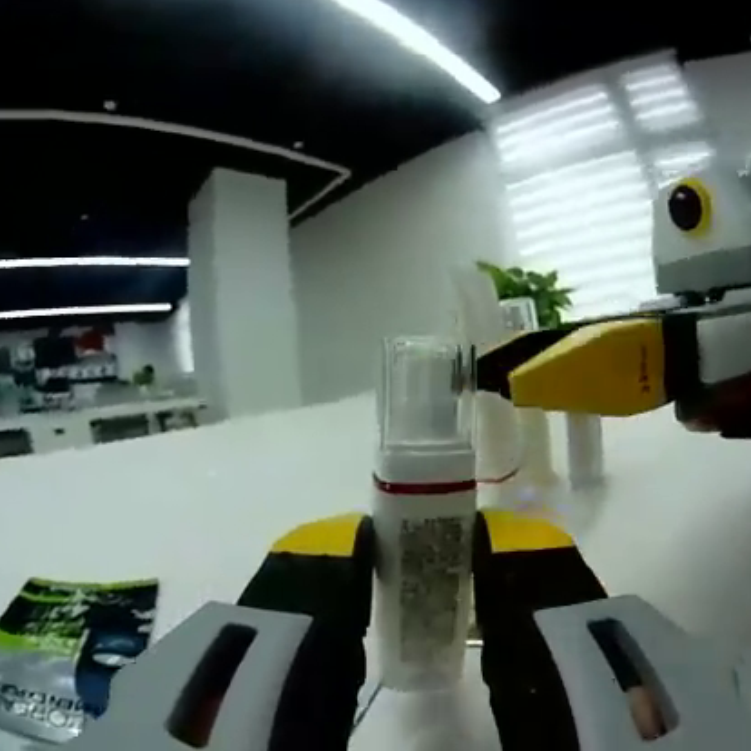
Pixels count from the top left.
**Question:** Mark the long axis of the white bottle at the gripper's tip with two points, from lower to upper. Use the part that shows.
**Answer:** (417, 692) and (428, 336)

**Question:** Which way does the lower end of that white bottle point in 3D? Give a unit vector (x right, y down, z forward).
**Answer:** x=-0.04, y=1.00, z=-0.05

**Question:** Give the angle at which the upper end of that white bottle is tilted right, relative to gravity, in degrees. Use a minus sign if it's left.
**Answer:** 9

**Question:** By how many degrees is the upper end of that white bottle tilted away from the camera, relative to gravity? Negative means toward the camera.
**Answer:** 6

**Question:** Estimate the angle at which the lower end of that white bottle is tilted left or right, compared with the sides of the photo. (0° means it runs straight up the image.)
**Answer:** left by 2 deg

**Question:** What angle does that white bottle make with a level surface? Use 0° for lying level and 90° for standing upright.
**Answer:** 79 deg

